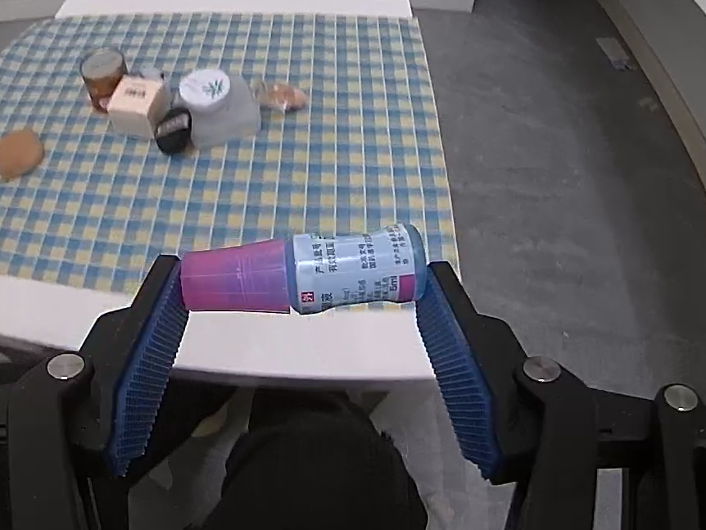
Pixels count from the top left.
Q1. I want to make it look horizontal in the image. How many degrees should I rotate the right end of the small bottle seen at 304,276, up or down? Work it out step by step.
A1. Ends: right 426,262; left 181,285
Result: turn it down by 5 deg

